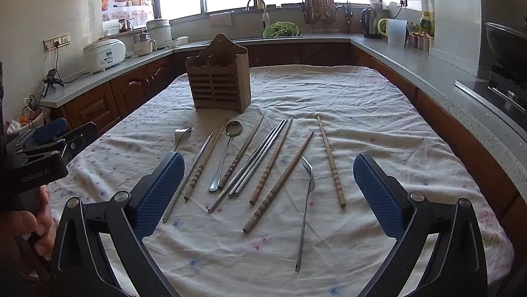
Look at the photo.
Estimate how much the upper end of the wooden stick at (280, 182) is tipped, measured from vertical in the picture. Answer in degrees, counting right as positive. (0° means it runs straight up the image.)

34

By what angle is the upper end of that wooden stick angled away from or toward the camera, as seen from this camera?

43° away

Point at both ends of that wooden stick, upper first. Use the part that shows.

(313, 131) and (244, 232)

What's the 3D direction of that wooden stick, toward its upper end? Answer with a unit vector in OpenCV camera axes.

[0.49, -0.54, 0.69]

